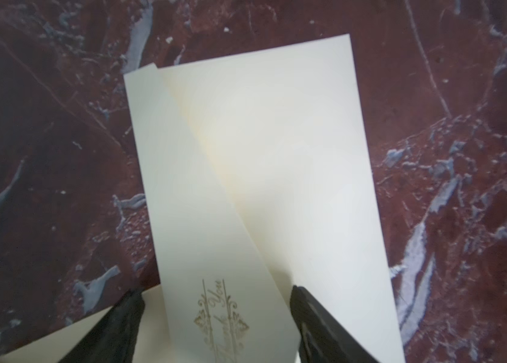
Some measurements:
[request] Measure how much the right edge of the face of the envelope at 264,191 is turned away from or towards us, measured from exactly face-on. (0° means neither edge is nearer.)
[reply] 16 degrees away from us.
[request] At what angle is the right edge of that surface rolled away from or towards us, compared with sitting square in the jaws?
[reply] 3 degrees away from us.
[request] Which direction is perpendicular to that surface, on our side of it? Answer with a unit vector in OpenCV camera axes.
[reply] x=0.23, y=-0.01, z=-0.97
